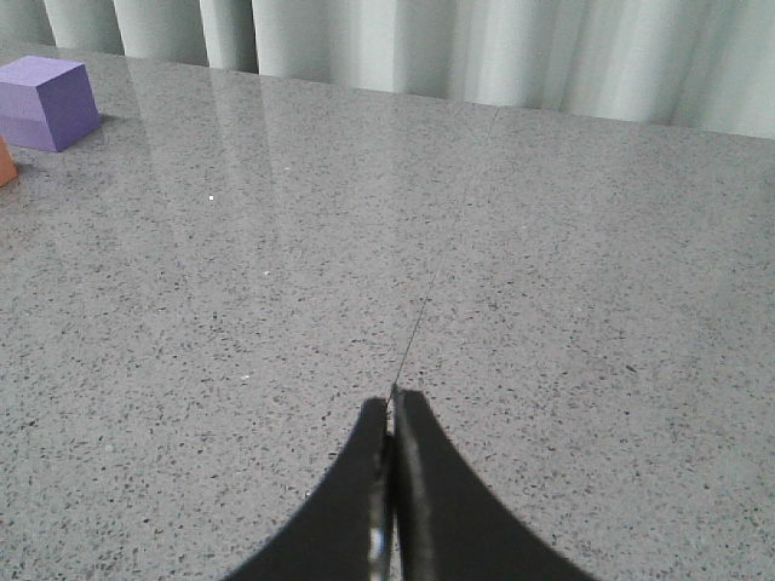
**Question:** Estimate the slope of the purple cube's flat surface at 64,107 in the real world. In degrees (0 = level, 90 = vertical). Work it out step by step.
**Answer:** Normal (right, down, forward): [0.96, 0.20, -0.20]
Up: [0.03, -0.77, -0.63]
Result: 90 deg

